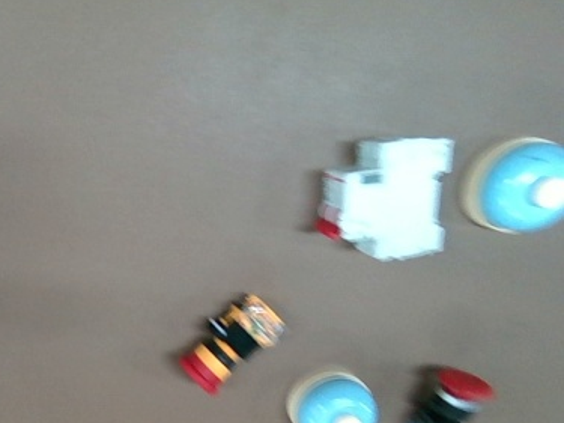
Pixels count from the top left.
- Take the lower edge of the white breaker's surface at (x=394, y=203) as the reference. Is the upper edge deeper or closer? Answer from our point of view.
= Closer.
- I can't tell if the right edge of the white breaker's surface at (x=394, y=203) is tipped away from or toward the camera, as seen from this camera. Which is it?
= Away.
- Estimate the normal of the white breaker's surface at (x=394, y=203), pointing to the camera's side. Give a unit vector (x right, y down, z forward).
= [0.31, 0.17, -0.94]
